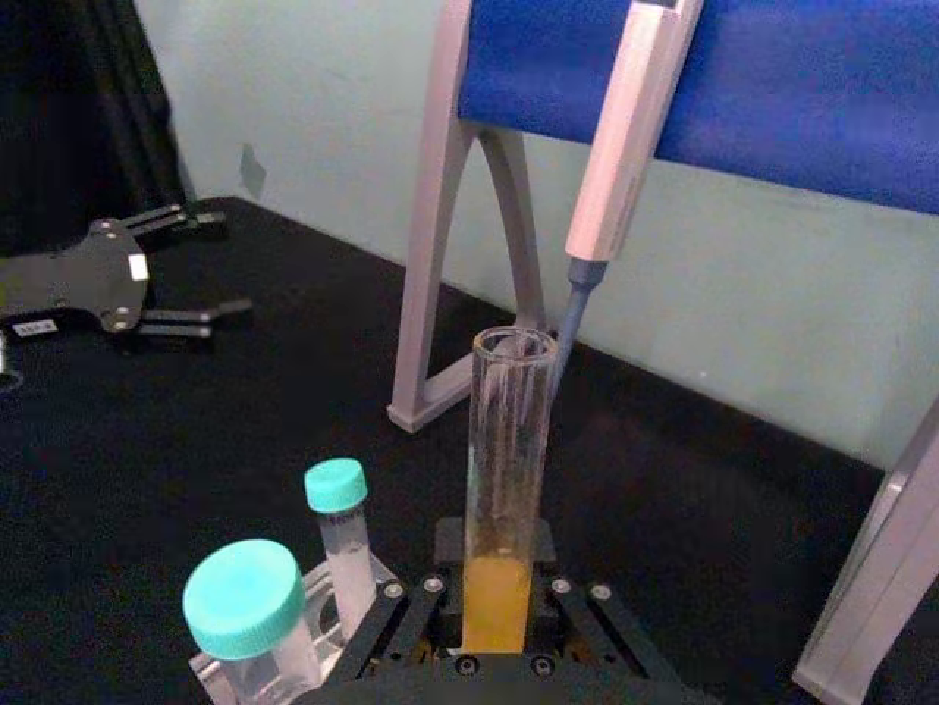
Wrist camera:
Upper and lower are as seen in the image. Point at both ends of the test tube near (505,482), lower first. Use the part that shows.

(492,654) and (517,328)

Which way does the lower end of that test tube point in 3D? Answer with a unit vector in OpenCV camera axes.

x=-0.04, y=0.91, z=0.40

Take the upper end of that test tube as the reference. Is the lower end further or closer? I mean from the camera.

further

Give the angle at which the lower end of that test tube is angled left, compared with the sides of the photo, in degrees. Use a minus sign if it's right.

4

